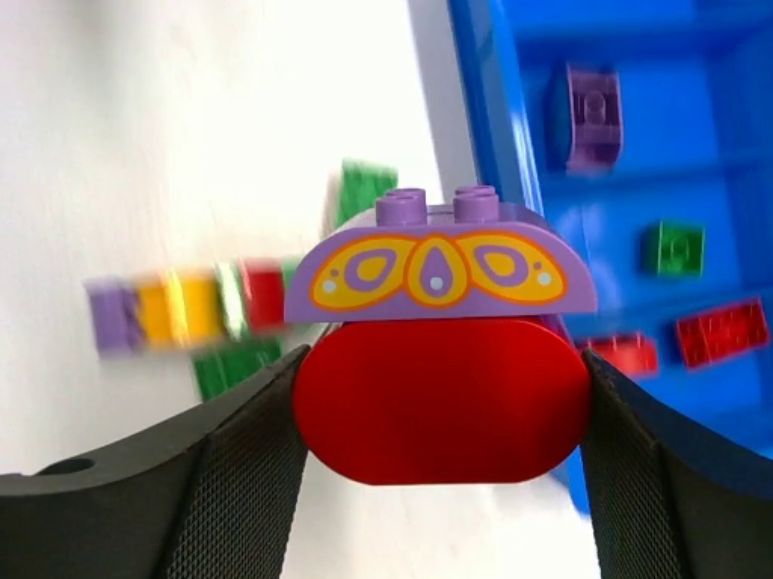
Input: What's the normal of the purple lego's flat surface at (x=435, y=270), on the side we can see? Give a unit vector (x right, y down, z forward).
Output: x=-0.16, y=0.25, z=-0.95
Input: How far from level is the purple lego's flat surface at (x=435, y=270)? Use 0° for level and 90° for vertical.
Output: 23°
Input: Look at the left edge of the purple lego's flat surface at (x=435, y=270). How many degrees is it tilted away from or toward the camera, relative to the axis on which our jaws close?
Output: 1° away
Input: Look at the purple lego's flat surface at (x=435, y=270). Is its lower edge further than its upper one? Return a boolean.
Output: true
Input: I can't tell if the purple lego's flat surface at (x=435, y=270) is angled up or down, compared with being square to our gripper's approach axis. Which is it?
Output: up
